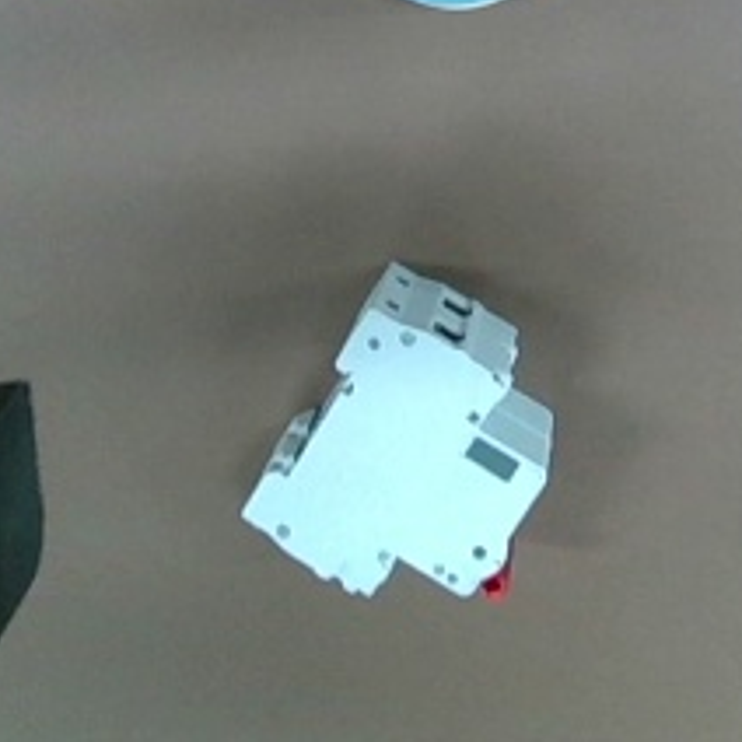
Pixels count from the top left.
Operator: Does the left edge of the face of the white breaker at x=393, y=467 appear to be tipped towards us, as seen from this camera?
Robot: No
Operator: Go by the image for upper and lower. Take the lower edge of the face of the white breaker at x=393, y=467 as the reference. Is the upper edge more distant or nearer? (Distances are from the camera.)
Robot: Nearer
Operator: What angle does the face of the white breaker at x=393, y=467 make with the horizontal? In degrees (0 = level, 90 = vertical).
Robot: 1 deg
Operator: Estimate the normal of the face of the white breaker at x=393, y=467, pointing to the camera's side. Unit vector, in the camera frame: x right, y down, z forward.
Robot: x=-0.17, y=0.41, z=-0.90
